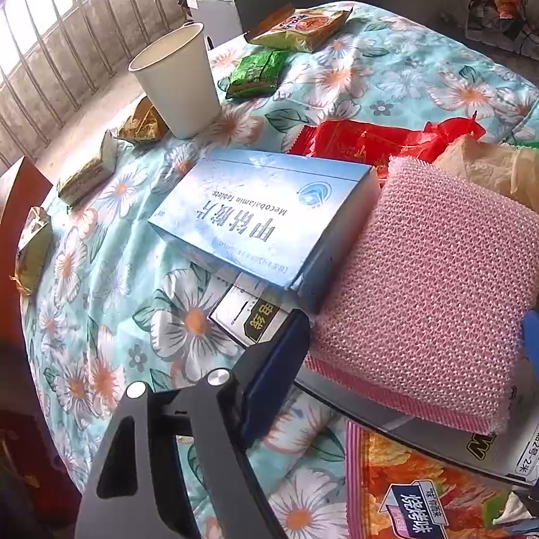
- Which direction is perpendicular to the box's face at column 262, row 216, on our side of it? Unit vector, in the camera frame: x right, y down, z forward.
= [-0.47, -0.52, -0.71]
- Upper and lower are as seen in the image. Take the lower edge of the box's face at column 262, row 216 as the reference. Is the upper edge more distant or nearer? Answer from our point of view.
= More distant
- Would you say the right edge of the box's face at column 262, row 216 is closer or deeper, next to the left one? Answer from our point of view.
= Closer
